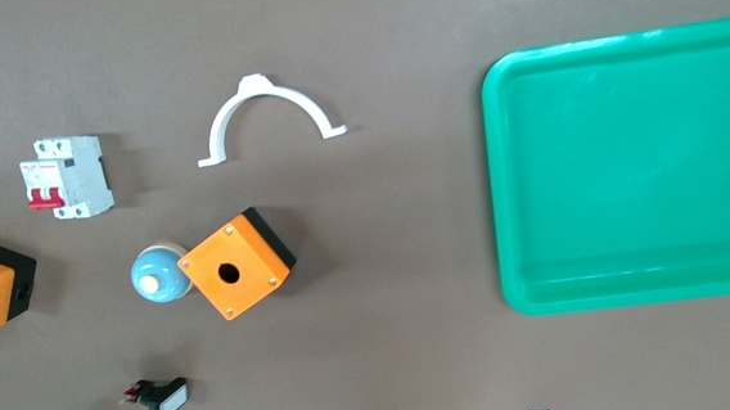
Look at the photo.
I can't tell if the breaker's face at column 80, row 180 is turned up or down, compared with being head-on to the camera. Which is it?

Up

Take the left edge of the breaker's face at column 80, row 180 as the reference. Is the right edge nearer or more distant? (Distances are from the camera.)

More distant

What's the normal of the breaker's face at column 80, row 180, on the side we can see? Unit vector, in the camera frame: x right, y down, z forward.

(0.98, -0.09, -0.19)

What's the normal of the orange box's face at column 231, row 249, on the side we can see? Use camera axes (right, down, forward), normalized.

(-0.15, 0.24, -0.96)

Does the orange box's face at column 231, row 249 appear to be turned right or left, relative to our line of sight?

Left

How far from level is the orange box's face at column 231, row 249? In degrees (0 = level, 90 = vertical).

1°

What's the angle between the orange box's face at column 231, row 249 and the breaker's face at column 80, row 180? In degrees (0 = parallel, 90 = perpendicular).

89°

